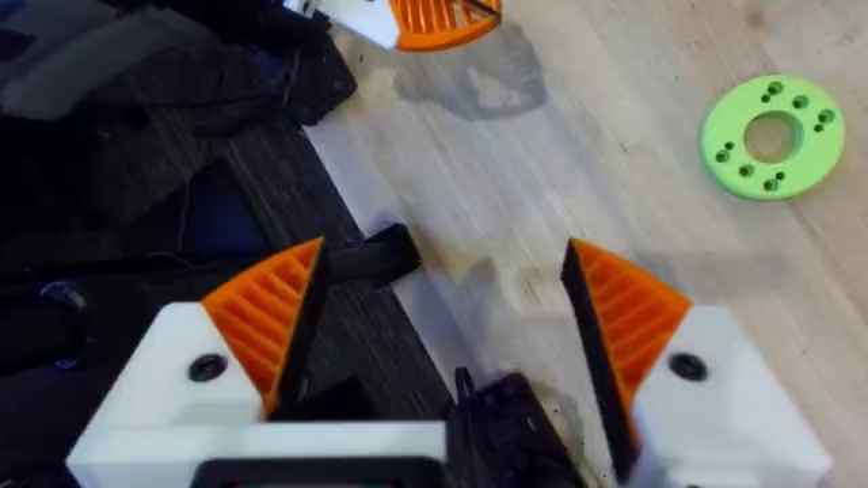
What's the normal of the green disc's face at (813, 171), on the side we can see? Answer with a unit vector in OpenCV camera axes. (-0.30, 0.05, -0.95)
